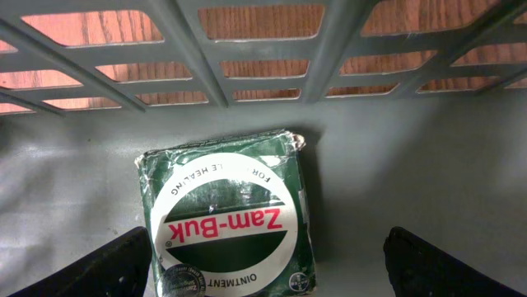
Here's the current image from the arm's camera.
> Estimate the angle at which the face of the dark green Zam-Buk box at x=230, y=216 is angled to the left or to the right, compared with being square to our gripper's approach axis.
3° to the left.
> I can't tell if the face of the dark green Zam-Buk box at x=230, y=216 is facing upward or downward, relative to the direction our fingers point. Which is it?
Upward.
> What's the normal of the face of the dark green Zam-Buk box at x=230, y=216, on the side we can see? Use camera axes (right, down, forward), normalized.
x=-0.05, y=-0.03, z=-1.00
